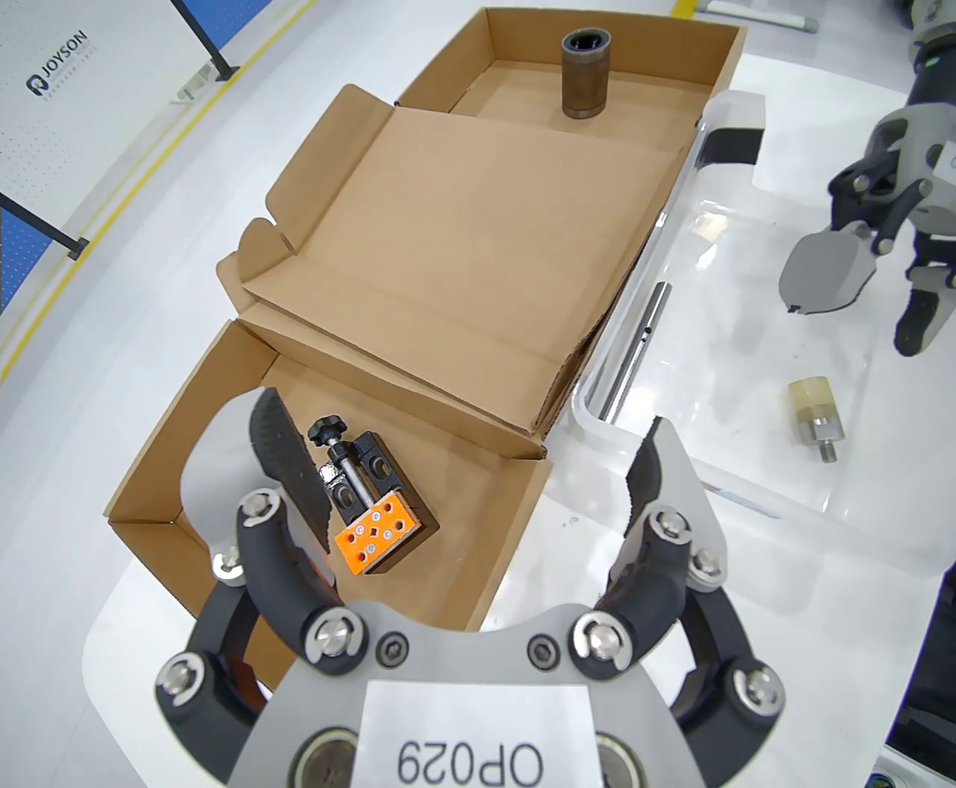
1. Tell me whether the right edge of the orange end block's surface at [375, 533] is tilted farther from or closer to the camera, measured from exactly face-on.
closer
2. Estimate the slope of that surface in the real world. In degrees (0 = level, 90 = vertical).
5 deg
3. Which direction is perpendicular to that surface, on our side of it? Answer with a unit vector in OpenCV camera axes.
(-0.12, -0.28, -0.95)
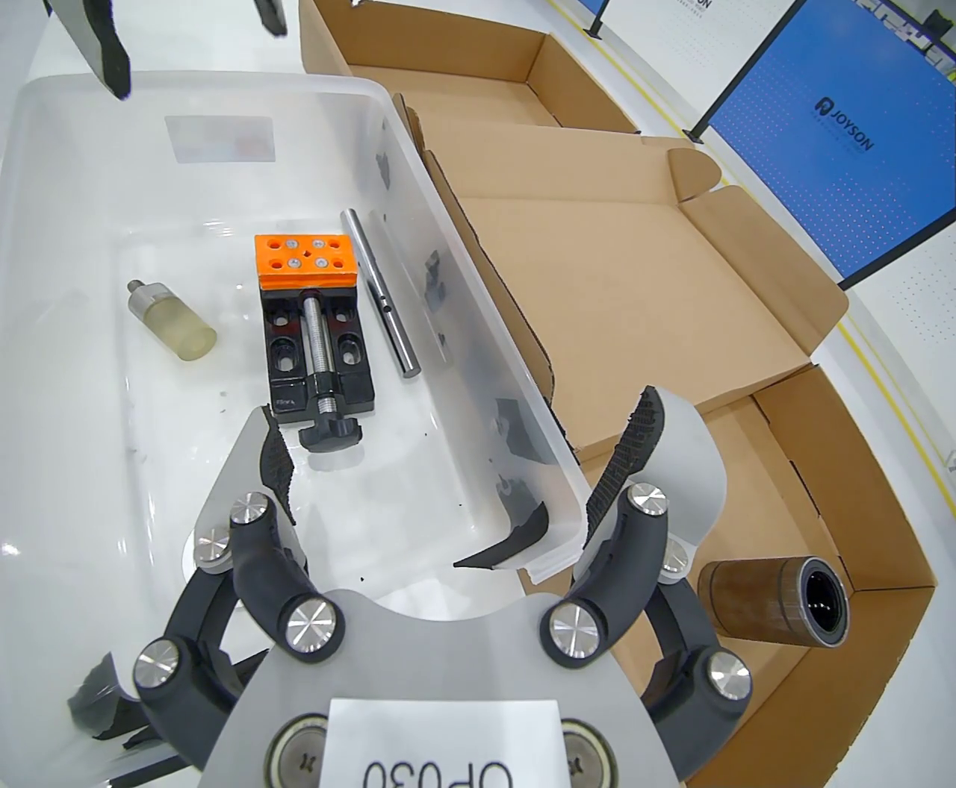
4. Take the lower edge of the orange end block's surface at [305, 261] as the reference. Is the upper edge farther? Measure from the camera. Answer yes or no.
yes
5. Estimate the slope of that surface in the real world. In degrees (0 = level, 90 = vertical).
5 deg
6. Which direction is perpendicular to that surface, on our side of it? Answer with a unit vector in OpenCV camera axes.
(0.35, -0.32, -0.88)
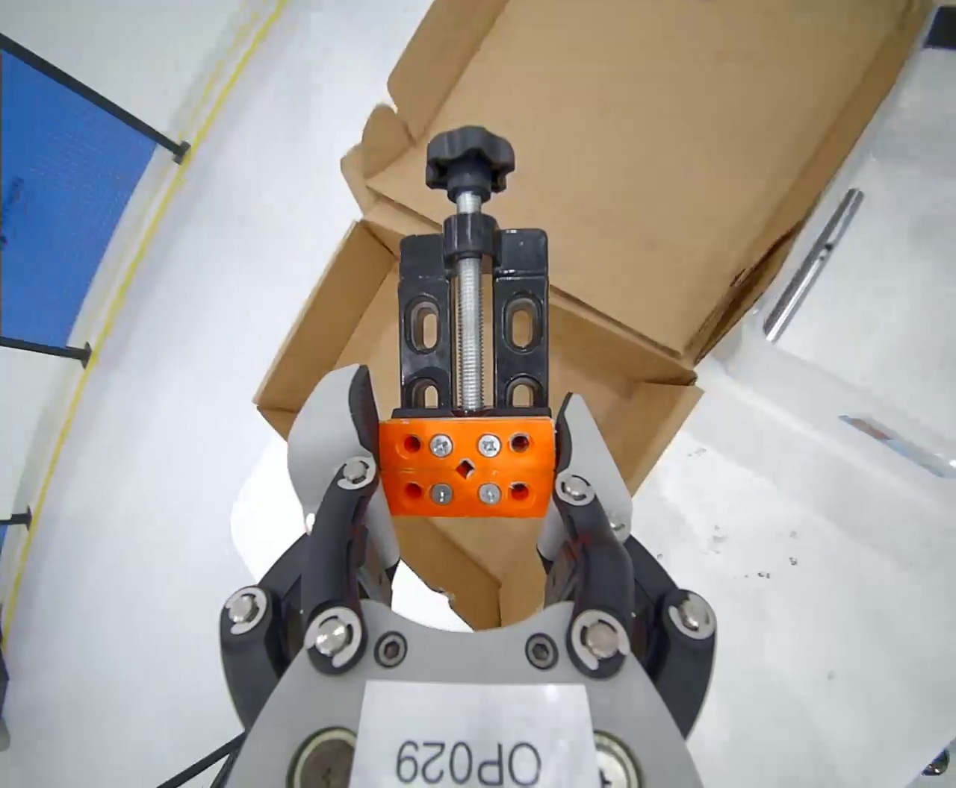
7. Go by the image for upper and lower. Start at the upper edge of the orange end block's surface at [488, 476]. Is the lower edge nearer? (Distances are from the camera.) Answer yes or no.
no
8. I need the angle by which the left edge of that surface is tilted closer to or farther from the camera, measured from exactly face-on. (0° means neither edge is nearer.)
2 deg farther
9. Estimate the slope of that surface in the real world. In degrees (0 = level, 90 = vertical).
23 deg
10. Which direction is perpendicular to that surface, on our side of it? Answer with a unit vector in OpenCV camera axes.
(-0.06, 0.13, -0.99)
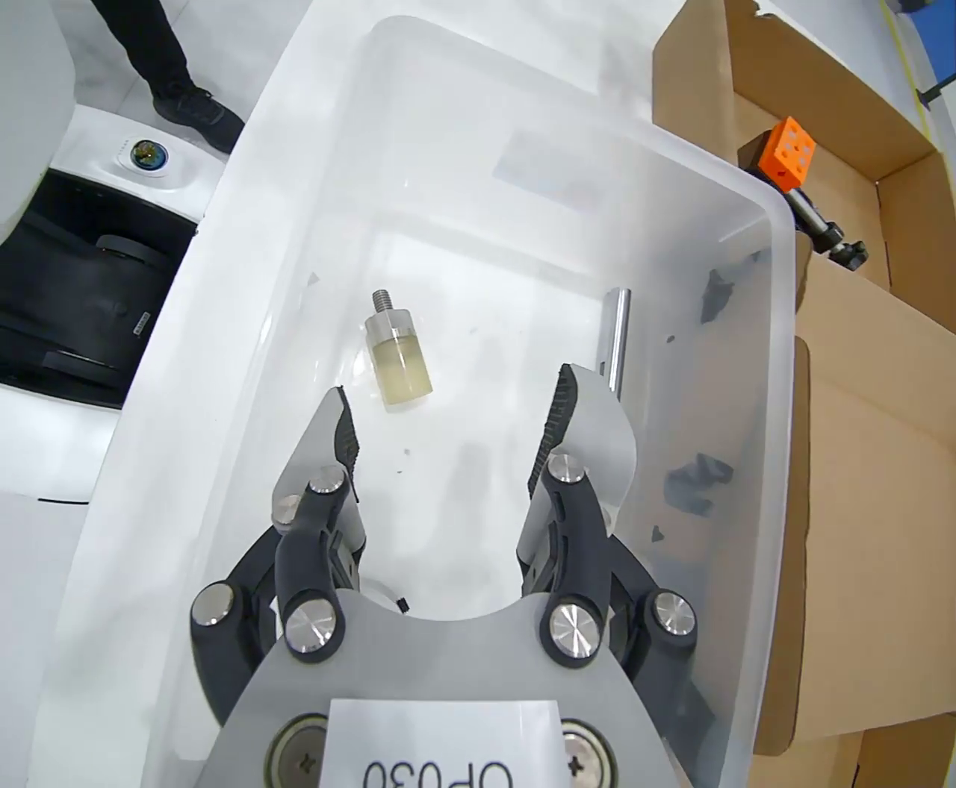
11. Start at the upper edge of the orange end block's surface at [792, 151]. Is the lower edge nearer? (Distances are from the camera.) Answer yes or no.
yes
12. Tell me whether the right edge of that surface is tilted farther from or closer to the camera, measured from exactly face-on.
farther
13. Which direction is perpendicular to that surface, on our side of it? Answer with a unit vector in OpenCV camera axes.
(0.24, -0.11, -0.96)
